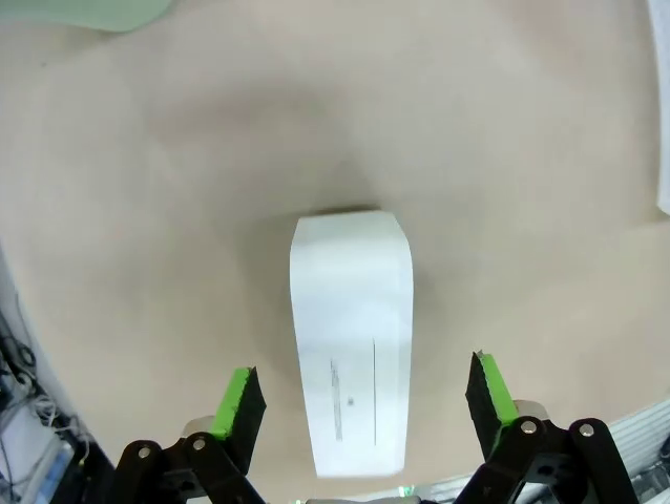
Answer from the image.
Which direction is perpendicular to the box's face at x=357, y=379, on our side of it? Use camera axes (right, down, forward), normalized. (0.00, 0.35, -0.94)
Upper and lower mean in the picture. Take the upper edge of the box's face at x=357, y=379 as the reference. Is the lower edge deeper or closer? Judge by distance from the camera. Deeper.
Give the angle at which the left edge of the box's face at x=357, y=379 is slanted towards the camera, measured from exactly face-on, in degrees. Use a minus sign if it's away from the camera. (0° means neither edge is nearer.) 4
